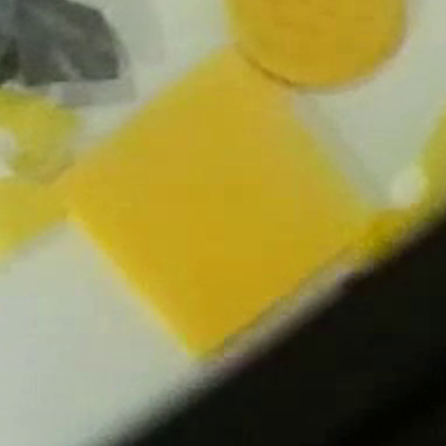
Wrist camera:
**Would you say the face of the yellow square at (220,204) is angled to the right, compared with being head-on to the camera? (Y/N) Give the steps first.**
Normal (right, down, forward): (-0.28, -0.01, -0.96)
Result: N

